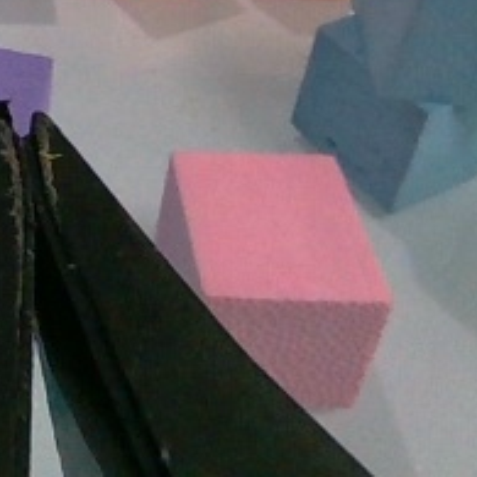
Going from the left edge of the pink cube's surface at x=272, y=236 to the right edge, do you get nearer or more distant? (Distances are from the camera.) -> more distant
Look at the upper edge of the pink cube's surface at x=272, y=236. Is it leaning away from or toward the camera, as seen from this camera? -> away from the camera
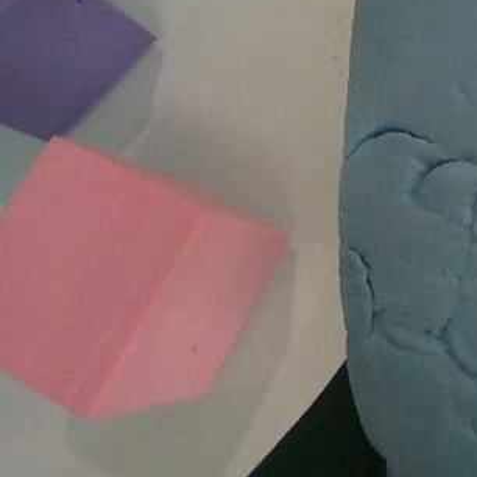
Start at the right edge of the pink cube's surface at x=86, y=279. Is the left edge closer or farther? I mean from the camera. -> farther
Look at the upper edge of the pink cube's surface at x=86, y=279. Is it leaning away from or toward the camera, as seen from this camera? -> away from the camera
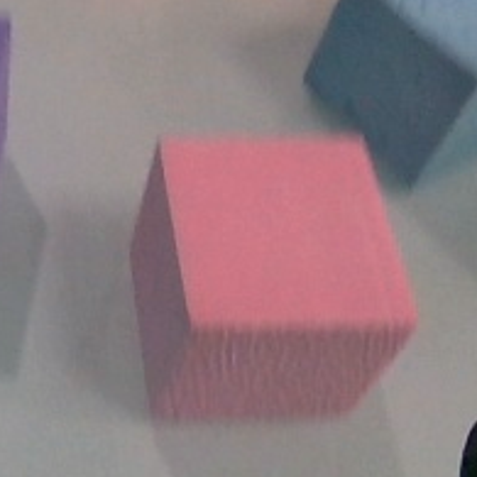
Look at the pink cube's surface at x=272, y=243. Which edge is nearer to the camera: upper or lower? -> the lower edge
